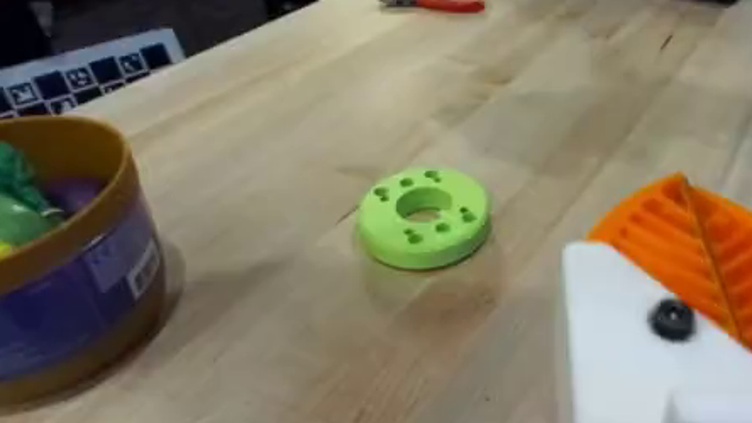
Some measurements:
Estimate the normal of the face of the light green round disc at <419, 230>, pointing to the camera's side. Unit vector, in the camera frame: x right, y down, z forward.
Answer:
[-0.15, -0.76, -0.63]
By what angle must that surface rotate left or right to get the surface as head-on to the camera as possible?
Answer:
Turn it right by 9°
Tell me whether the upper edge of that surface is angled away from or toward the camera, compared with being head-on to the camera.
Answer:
Away from the camera
